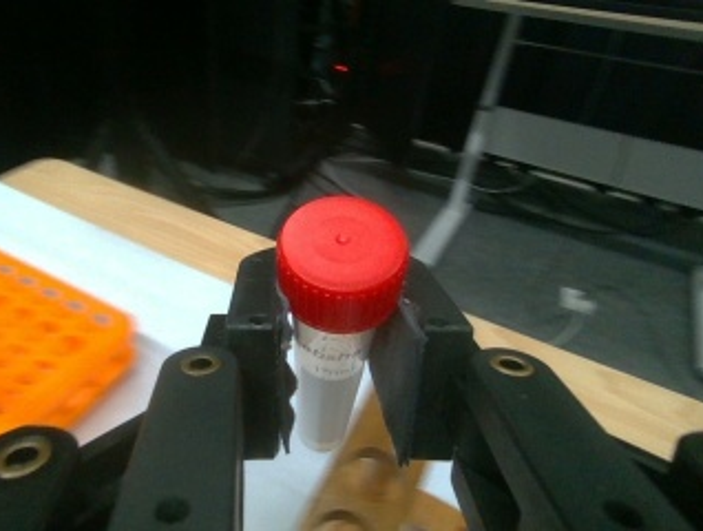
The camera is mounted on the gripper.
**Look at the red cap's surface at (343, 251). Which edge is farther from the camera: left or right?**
right

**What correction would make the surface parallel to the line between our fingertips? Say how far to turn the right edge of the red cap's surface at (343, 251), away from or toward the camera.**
0 deg

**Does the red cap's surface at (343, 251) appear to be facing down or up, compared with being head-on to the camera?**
up

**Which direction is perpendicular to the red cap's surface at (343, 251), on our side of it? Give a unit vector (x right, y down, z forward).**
x=0.14, y=-0.53, z=-0.84

